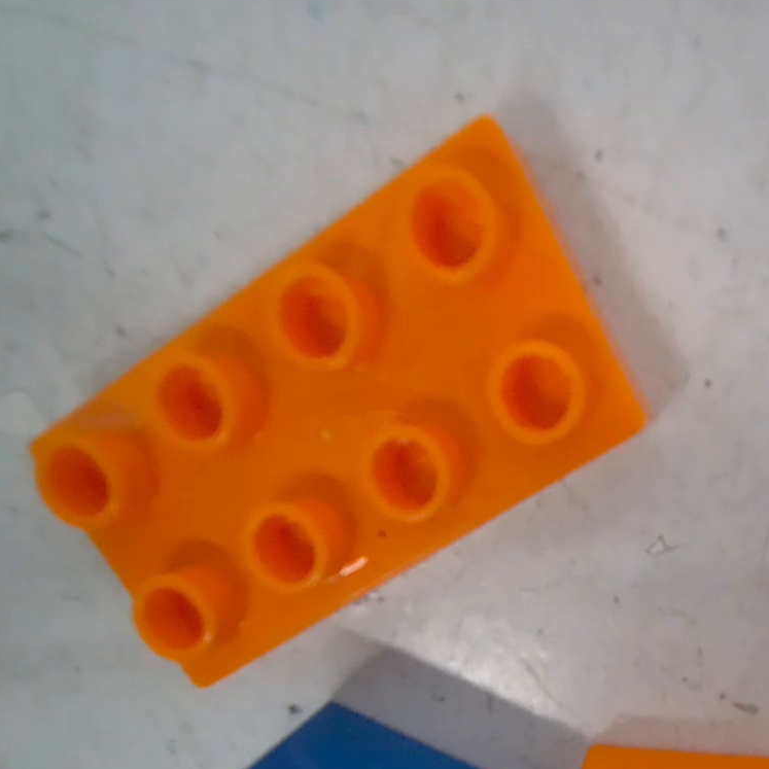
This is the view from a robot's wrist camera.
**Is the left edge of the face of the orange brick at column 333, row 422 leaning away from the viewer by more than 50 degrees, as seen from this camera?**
No.

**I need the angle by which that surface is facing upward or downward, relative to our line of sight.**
Downward by 4 degrees.

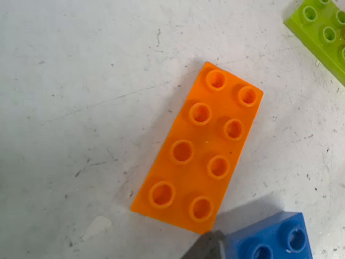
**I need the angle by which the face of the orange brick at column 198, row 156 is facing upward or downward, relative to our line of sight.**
Upward by 4 degrees.

